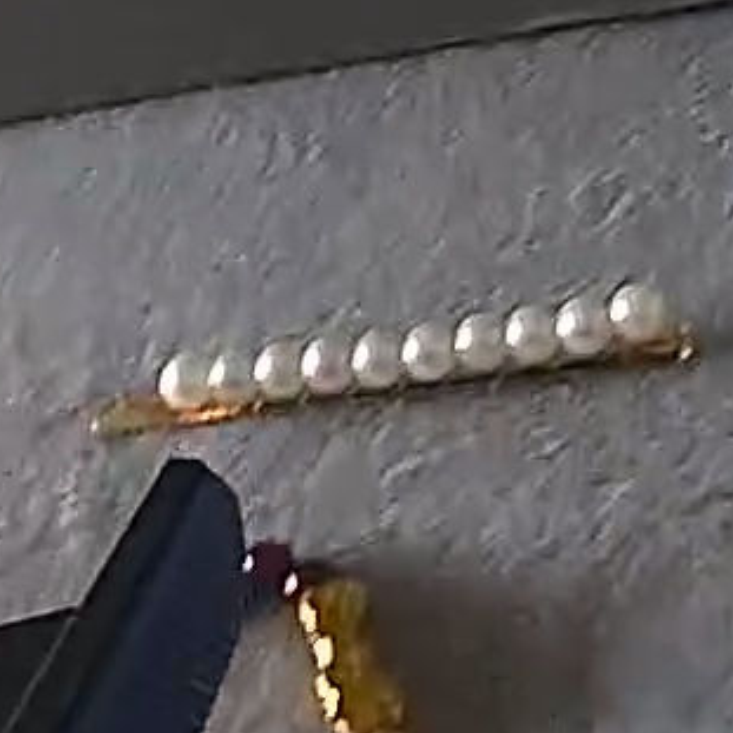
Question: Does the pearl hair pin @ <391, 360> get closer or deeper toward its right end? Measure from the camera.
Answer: closer

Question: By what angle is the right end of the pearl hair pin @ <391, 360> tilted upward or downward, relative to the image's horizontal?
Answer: up by 8 degrees

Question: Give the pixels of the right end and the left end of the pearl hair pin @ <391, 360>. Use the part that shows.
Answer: <691, 315> and <91, 399>

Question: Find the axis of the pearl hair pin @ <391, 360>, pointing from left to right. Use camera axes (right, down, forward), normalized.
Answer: [0.94, -0.13, -0.31]

